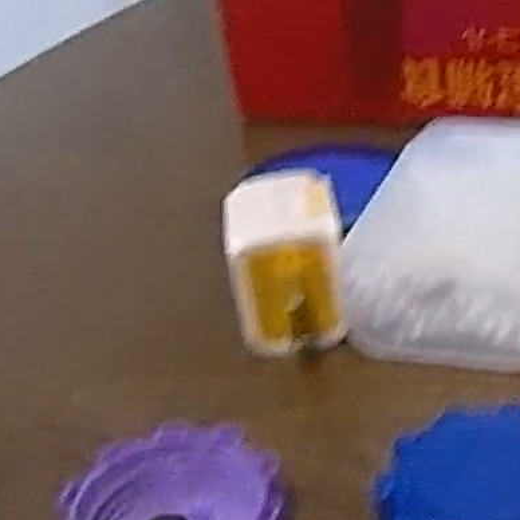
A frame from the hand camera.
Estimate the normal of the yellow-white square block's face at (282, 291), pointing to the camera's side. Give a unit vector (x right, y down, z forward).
[-0.02, 0.47, -0.88]
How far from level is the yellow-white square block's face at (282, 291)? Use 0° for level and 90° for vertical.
88 deg
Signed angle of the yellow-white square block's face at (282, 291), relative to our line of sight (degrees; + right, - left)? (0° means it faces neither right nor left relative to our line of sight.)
0
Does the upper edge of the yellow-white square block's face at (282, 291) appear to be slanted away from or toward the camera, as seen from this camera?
toward
